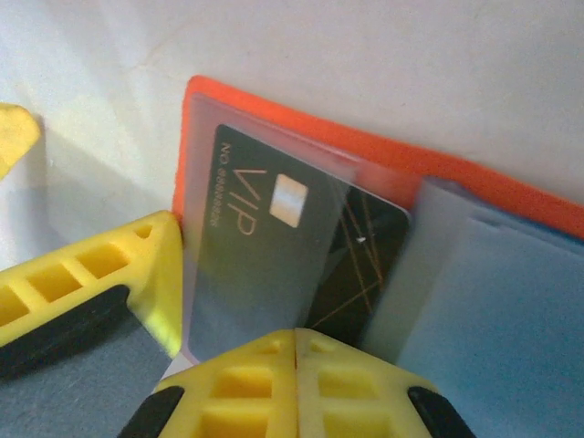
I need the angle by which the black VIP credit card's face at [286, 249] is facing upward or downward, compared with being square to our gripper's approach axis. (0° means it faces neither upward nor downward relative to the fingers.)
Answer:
10 degrees up
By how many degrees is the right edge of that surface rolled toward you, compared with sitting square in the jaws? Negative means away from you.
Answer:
34
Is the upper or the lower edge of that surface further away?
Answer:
lower
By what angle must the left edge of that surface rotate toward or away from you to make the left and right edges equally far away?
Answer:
turn it 37 degrees toward me
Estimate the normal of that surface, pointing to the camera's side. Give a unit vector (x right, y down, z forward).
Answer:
(-0.56, 0.24, -0.80)
